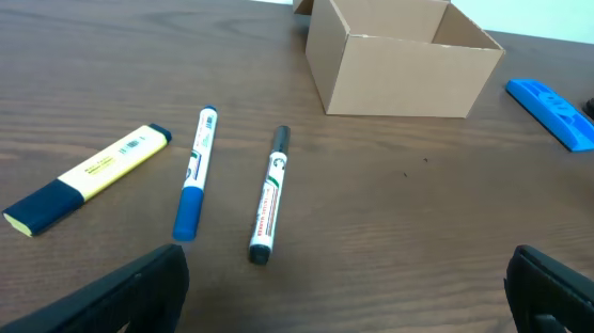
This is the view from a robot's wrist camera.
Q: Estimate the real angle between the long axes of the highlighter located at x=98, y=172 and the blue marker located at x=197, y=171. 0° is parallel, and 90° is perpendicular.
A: 32 deg
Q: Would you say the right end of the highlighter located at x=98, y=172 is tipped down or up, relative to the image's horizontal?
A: up
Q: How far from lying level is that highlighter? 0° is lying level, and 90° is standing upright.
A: 0 deg
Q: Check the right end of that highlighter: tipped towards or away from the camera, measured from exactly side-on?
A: away from the camera
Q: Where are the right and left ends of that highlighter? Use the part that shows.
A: x=165, y=128 and x=14, y=227
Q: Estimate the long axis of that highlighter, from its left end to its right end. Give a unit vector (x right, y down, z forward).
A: (0.48, -0.59, 0.65)
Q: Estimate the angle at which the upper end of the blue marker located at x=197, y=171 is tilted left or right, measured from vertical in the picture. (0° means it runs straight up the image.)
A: 11 deg right
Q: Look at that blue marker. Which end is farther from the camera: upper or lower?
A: the upper end
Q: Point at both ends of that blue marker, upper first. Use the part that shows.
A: x=210, y=106 and x=183, y=241
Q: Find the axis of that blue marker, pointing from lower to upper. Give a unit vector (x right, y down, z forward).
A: (-0.04, -0.76, 0.65)
